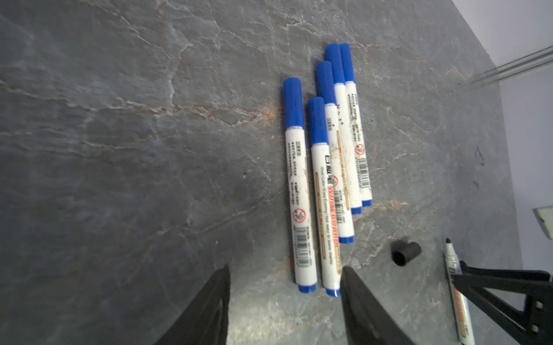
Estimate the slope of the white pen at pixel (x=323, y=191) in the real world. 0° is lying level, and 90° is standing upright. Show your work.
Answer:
Ends: upper (x=315, y=97); lower (x=333, y=296)
Axis, lower to upper (right, down, forward): x=-0.07, y=-0.99, z=0.09
Up: x=0.50, y=-0.11, z=-0.86
Result: 0 degrees
